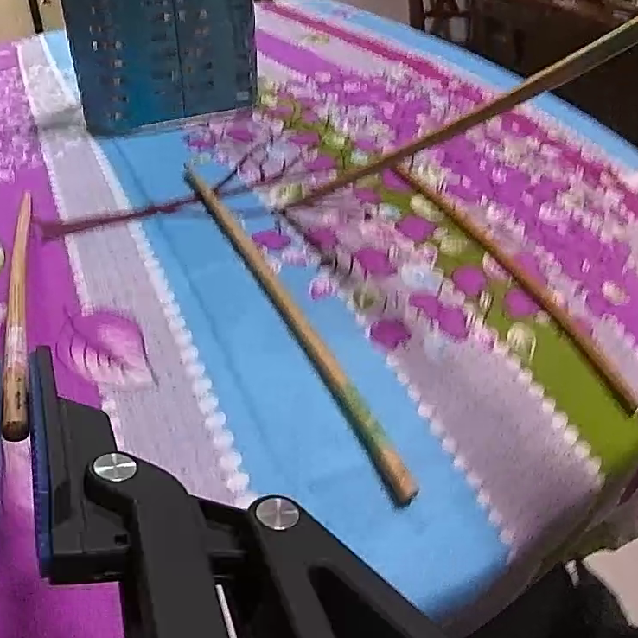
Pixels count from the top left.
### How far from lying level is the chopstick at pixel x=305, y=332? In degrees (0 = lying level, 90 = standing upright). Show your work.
Ends: upper x=185, y=169; lower x=408, y=503
Axis, lower to upper (right, down, forward): [-0.50, -0.64, 0.59]
Up: [0.14, -0.72, -0.68]
Result: 0°

